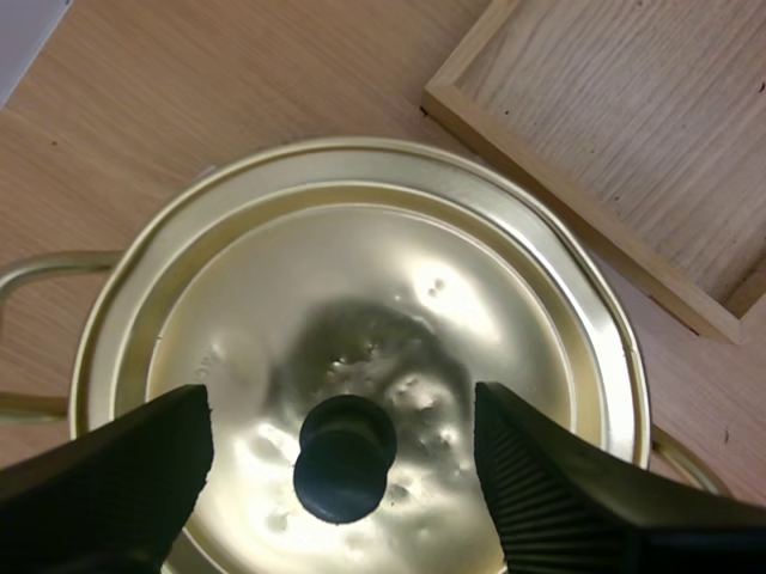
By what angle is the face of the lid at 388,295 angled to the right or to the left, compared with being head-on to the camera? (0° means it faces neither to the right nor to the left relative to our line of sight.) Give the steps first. Normal (right, down, forward): x=-0.07, y=0.06, z=-1.00
Result: left by 3 deg
